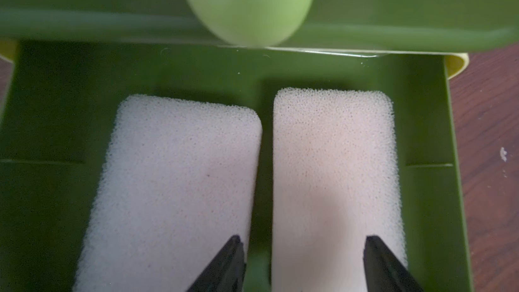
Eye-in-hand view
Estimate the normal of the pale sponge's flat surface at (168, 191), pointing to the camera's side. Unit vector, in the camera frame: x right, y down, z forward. [-0.06, -0.11, -0.99]
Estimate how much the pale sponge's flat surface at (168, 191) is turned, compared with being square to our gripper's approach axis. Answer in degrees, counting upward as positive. 40
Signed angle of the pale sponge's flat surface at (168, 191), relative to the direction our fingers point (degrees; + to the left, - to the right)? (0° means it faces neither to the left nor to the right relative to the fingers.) -10
